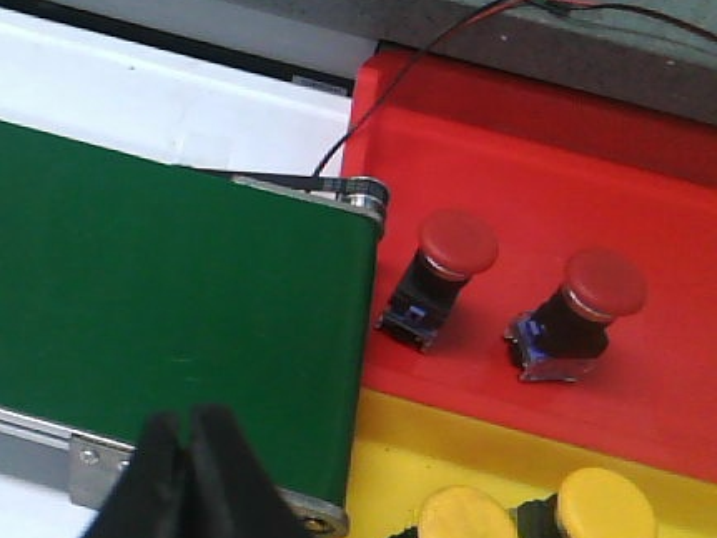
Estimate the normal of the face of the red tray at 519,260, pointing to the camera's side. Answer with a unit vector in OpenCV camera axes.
[0.28, -0.58, -0.77]
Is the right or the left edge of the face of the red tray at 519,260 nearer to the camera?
The left edge.
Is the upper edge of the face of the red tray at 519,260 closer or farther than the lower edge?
Farther.
